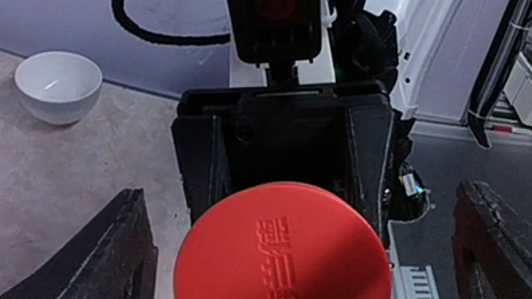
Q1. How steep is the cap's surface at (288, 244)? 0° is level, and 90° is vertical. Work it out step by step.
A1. Normal (right, down, forward): (-0.02, -0.18, -0.98)
Up: (0.19, -0.75, -0.64)
Result: 41°

